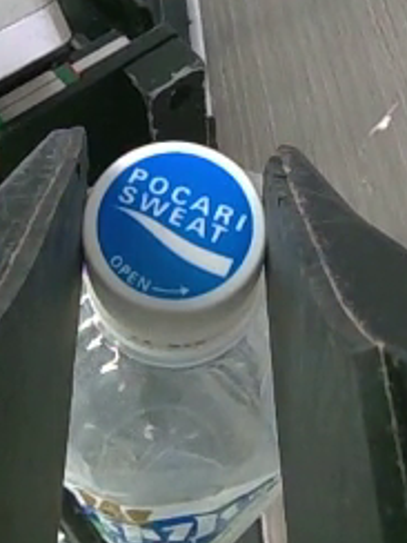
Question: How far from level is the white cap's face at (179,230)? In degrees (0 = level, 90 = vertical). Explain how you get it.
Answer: Normal (right, down, forward): [0.06, -0.23, -0.97]
Up: [-0.49, -0.39, -0.78]
Result: 36°

